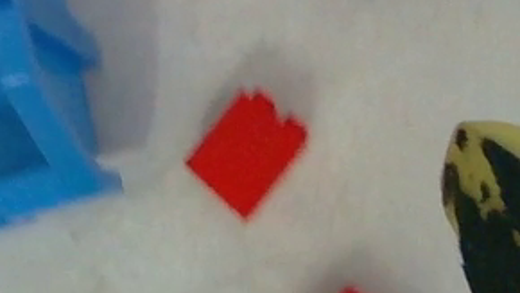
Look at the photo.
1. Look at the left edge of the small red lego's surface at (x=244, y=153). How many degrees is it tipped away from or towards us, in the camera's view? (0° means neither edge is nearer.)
Away by 4°
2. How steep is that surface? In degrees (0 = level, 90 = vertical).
2°
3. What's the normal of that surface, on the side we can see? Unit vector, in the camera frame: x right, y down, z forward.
[-0.04, -0.03, -1.00]
